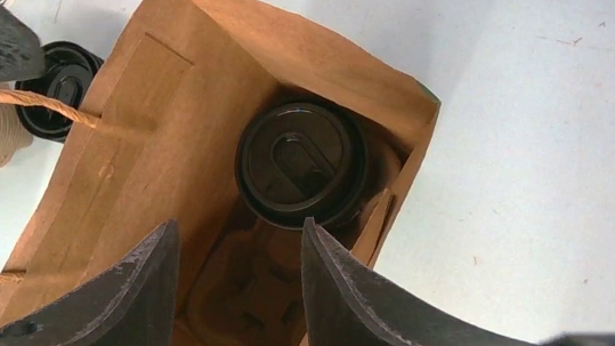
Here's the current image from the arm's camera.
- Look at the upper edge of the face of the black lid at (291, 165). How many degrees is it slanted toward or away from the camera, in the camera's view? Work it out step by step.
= Normal (right, down, forward): x=-0.14, y=0.10, z=-0.98
Result: Toward by 5°.
